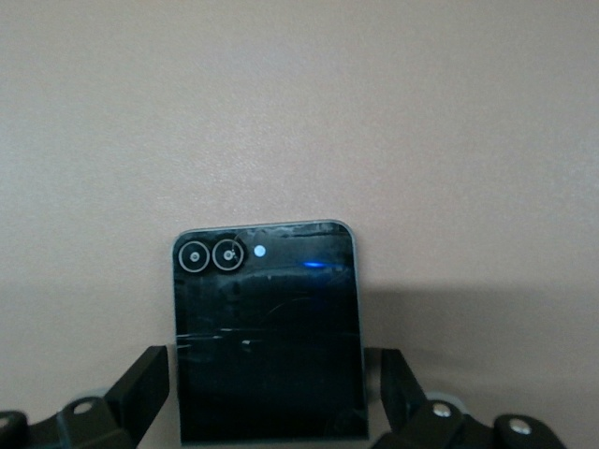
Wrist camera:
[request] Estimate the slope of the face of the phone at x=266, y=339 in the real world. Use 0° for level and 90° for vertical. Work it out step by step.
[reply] Normal (right, down, forward): x=-0.05, y=-0.07, z=-1.00
Up: x=-0.07, y=-0.06, z=-1.00
Result: 1°
